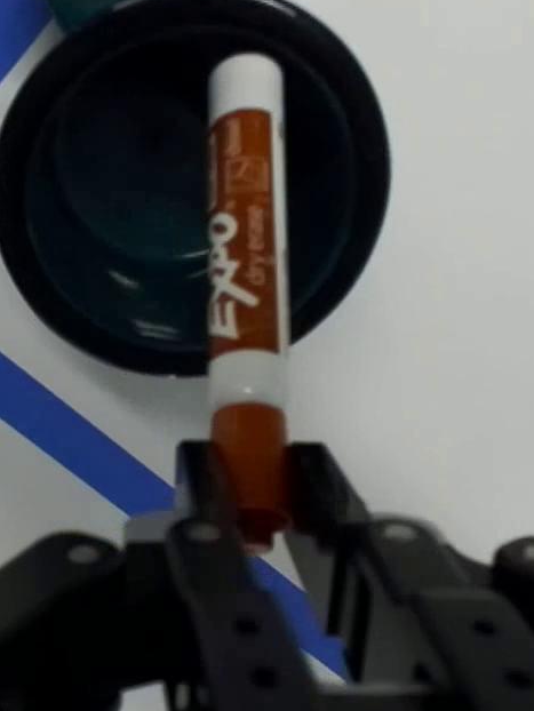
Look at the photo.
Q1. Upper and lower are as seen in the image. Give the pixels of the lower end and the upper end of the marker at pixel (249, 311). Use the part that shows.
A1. (254, 552) and (243, 54)

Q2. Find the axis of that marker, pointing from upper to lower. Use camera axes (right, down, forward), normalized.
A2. (0.03, 0.95, -0.32)

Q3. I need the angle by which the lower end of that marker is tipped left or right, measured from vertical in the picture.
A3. Right by 1 deg

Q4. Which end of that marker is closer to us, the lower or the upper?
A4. Lower

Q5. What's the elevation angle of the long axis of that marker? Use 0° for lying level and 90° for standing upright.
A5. 41 deg

